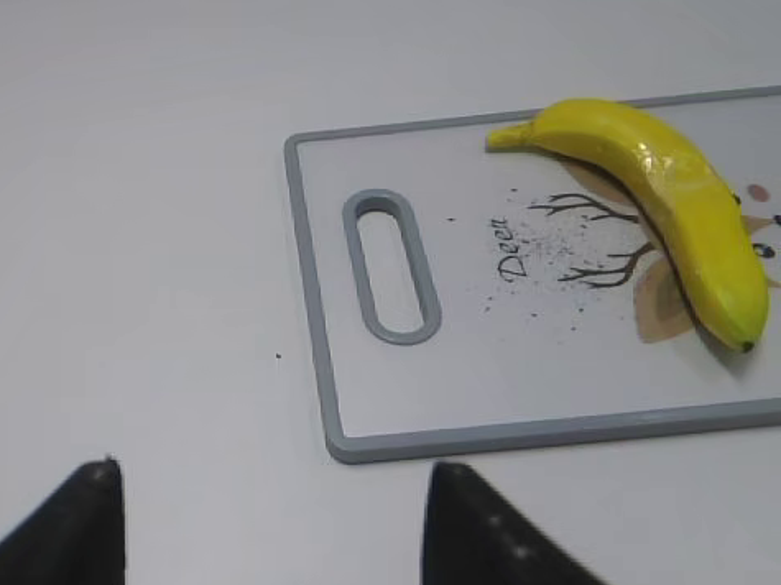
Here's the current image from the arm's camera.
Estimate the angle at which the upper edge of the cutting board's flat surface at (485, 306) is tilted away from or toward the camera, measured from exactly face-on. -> Away by 39°
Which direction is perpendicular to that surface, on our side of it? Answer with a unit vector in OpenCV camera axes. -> x=0.07, y=-0.63, z=-0.77
